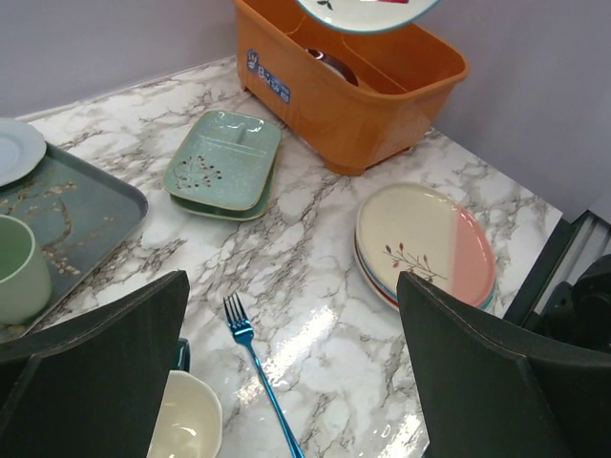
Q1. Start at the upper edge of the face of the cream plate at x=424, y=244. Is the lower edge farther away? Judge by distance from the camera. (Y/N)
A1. N

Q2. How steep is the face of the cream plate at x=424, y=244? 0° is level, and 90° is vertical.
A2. 4 deg

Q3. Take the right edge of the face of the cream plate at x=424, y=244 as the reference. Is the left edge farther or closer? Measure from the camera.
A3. Closer

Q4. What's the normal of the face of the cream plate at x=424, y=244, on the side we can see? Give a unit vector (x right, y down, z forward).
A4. [0.22, -0.56, -0.80]

